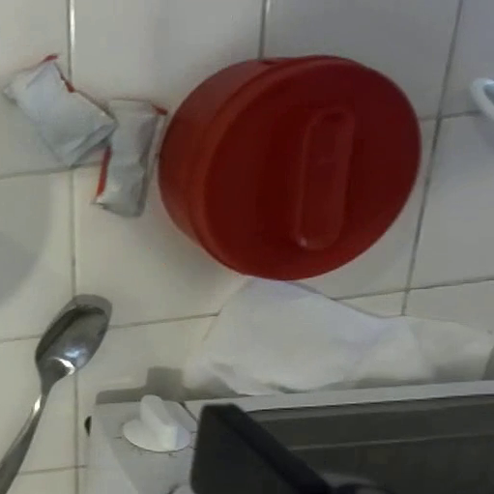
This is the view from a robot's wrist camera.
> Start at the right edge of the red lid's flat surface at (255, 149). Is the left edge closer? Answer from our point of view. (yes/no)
Yes.
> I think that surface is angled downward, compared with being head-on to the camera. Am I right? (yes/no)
Yes.
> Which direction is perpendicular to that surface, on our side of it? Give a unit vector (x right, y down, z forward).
[0.43, 0.29, -0.86]
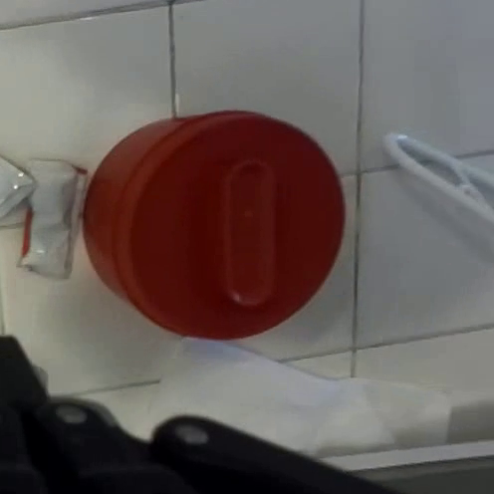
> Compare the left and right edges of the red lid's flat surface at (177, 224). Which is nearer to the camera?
The left edge.
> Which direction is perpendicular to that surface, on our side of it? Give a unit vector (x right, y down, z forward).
[0.46, 0.15, -0.88]
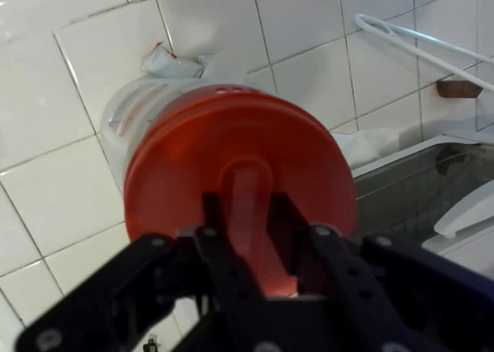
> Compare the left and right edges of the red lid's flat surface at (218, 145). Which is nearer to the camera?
The left edge.
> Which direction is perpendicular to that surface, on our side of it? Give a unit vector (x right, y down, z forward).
[0.25, 0.30, -0.92]
